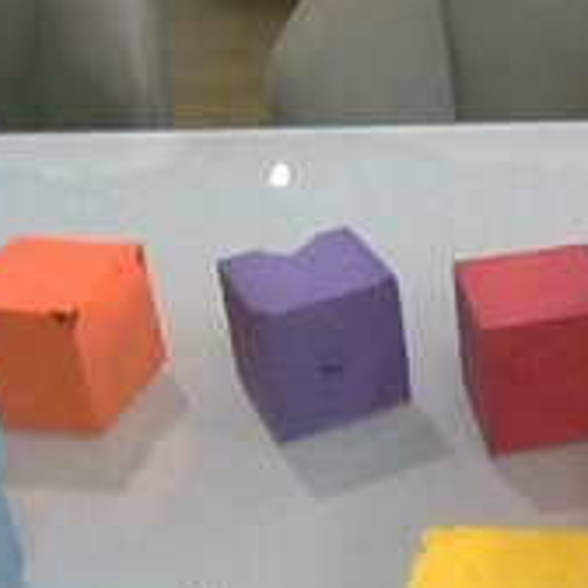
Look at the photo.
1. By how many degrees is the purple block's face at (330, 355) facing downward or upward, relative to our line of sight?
Downward by 29°.
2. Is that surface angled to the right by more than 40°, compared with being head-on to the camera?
No.
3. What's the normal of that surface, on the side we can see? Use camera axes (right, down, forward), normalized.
x=0.30, y=0.43, z=-0.85
